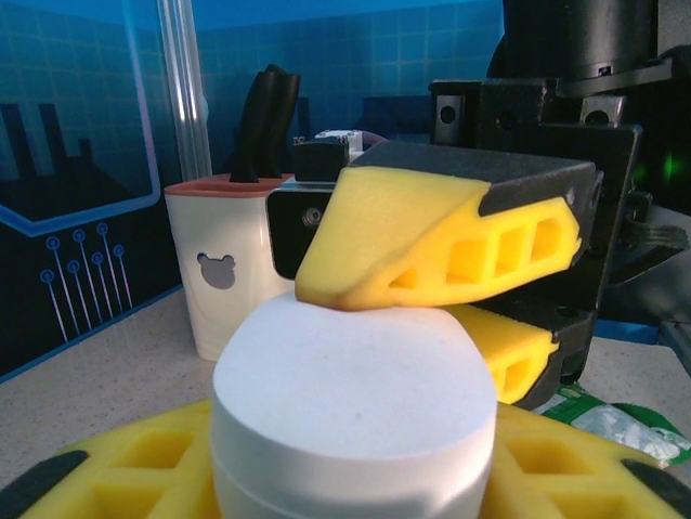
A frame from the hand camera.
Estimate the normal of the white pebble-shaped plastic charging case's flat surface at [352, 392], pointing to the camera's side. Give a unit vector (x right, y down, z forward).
x=0.06, y=-0.91, z=-0.41
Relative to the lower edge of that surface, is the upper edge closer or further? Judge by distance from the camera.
Further.
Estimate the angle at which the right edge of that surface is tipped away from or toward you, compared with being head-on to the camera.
Away from me by 6°.
